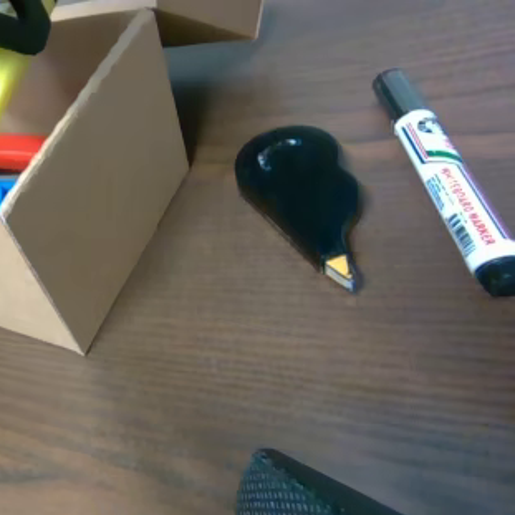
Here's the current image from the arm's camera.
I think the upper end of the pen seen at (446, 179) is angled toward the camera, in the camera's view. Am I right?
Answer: no
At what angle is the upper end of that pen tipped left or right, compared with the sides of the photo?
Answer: 30 degrees left
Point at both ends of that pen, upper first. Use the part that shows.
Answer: (384, 71) and (513, 294)
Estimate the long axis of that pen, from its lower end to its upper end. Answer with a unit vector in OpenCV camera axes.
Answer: (-0.15, -0.74, 0.66)
